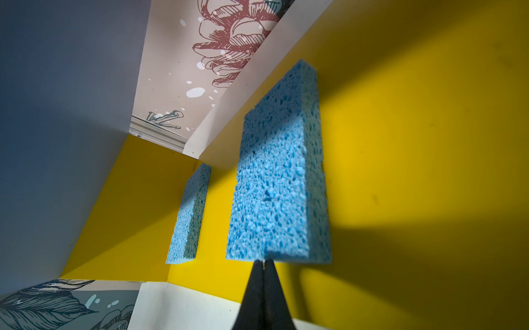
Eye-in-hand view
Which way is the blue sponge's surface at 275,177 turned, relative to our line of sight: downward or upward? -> Upward.
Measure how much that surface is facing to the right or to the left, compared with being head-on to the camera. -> To the left by 52°.
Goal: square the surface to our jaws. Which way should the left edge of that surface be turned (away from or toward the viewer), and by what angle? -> Turn it toward the viewer by 53°.
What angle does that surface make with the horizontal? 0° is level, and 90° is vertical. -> 2°.
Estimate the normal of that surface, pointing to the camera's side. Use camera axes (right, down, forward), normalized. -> x=-0.79, y=-0.33, z=-0.52
